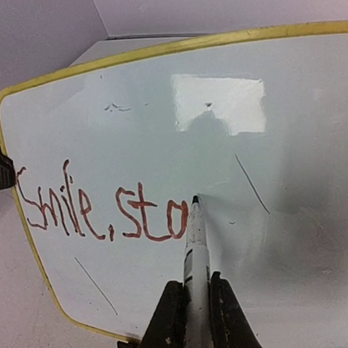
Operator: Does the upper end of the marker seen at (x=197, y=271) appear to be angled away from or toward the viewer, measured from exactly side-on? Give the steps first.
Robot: Ends: upper (x=196, y=195); lower (x=198, y=347)
Axis, lower to upper (right, down, forward): x=0.07, y=-0.32, z=0.94
Result: away
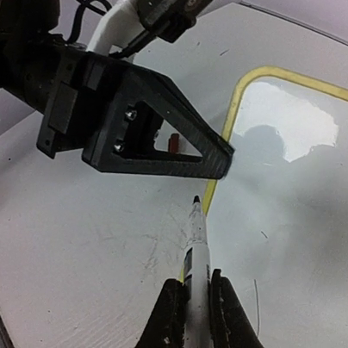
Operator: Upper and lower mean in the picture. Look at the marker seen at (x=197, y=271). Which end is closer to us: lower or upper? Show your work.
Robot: Ends: lower (x=197, y=347); upper (x=198, y=195)
Axis, upper to lower (right, down, forward): x=-0.07, y=0.48, z=-0.87
Result: lower
